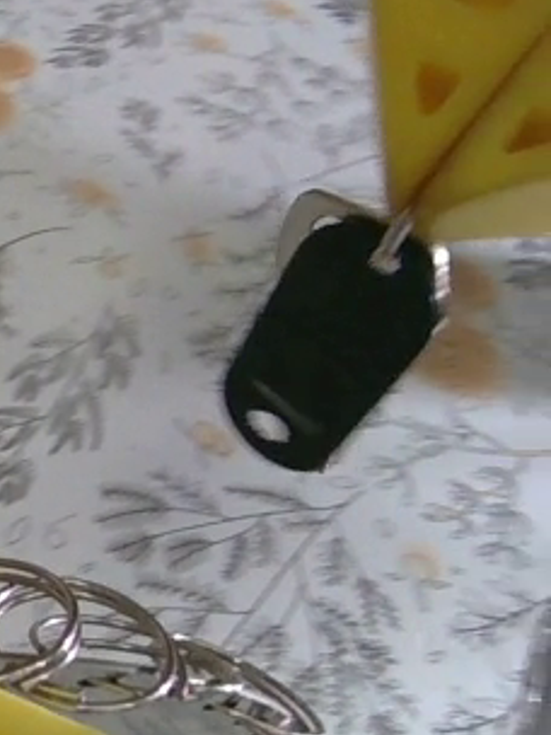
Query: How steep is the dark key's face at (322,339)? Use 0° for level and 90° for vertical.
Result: 81°
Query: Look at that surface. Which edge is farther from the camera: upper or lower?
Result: The lower edge
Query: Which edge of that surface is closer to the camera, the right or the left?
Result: The right edge
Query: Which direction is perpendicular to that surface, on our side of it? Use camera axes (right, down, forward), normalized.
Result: x=-0.51, y=0.30, z=-0.81
